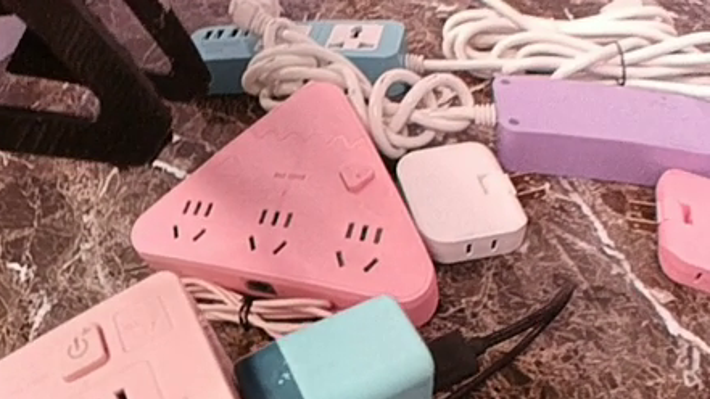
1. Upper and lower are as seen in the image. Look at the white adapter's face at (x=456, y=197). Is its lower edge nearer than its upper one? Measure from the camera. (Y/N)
Y
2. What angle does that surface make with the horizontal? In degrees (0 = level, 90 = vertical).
2°
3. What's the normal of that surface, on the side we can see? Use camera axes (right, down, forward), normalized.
(-0.08, -0.70, -0.71)
